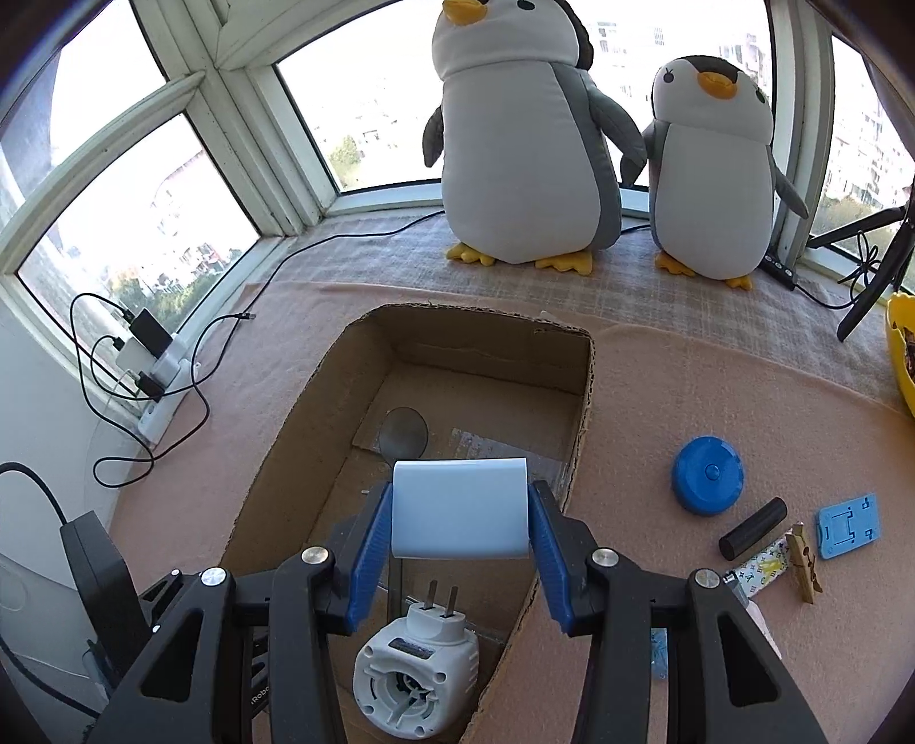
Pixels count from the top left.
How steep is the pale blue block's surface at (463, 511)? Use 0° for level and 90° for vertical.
13°
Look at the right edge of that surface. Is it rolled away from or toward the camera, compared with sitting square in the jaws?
Toward
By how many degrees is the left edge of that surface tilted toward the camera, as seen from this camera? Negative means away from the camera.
-8
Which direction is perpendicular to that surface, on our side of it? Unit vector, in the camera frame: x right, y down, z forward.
[-0.15, -0.42, -0.90]
